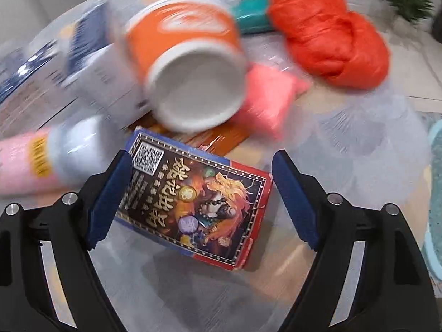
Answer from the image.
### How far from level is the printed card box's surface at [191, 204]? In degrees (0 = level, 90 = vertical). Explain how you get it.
Normal (right, down, forward): (-0.04, -0.22, -0.98)
Up: (-0.08, -0.30, -0.95)
Result: 5 degrees.

